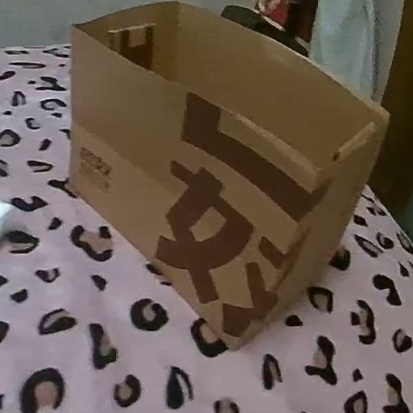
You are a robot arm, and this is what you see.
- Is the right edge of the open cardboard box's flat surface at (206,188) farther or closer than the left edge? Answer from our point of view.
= closer
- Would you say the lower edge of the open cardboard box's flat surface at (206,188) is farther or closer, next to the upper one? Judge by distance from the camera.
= farther
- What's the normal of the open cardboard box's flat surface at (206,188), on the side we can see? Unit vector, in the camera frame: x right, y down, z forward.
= x=-0.64, y=0.38, z=-0.66
